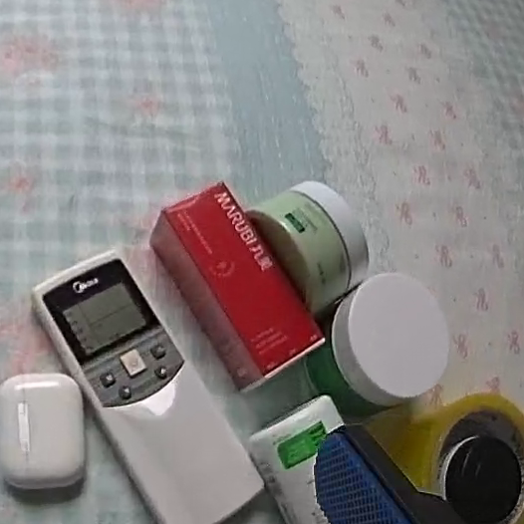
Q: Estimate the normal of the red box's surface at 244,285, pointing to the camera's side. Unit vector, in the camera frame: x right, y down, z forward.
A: (0.20, -0.32, -0.93)
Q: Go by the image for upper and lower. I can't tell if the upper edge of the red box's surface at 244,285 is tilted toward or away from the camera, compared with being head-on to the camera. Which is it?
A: Away
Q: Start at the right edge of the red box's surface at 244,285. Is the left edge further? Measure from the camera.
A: No
